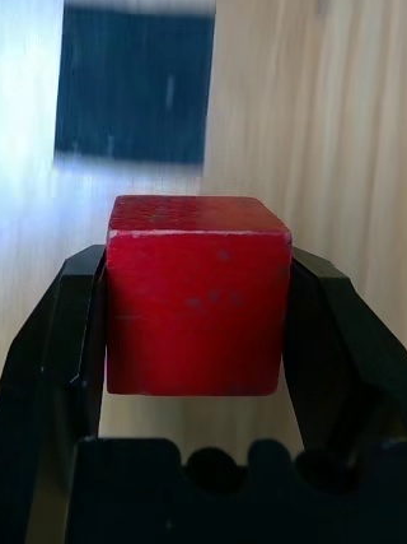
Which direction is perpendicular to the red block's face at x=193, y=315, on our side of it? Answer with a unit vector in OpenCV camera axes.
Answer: (0.11, 0.35, -0.93)
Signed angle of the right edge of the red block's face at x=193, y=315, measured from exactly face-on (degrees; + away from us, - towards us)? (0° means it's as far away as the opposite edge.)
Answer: 6
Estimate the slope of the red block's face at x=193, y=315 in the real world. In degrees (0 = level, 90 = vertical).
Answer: 13°
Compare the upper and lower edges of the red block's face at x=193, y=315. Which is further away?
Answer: the lower edge
